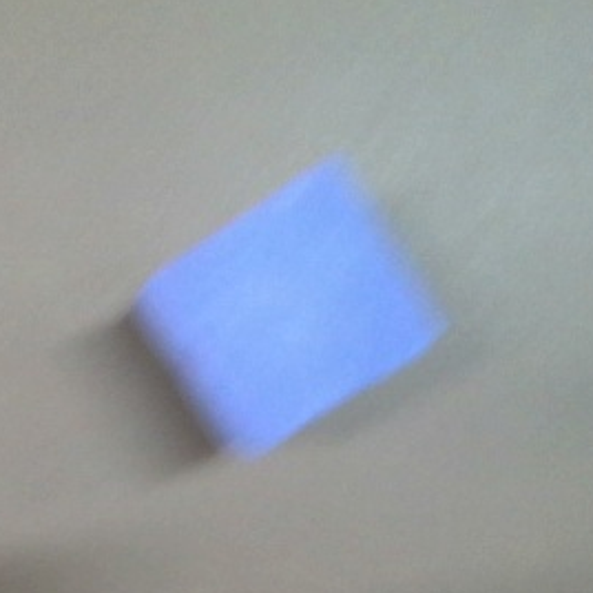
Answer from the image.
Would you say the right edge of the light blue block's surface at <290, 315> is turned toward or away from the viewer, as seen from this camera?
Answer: away
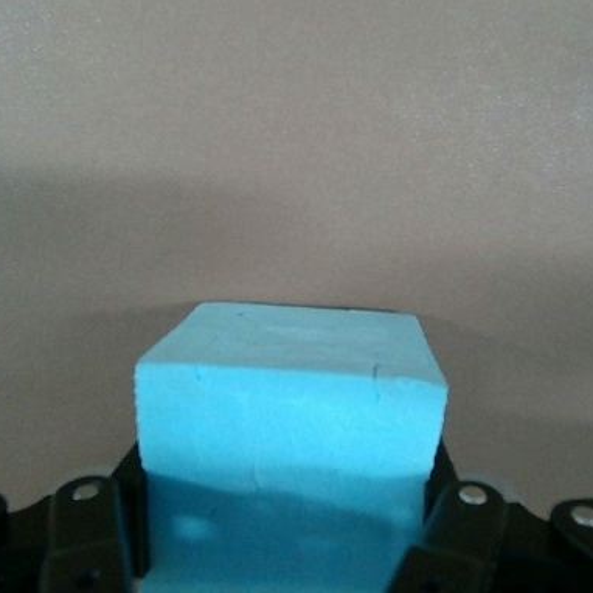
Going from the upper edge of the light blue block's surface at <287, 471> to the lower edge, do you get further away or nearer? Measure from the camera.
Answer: further away
